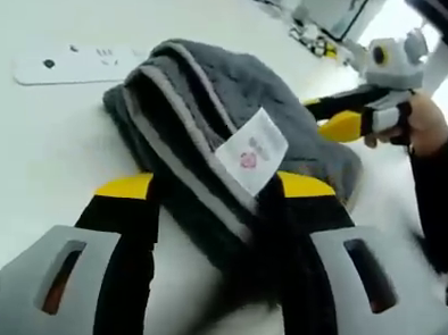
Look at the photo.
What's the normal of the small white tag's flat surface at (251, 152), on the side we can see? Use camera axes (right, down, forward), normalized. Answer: [0.55, -0.23, -0.80]
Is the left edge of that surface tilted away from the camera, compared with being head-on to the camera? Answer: no
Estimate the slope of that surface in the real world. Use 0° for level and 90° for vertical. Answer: 21 degrees
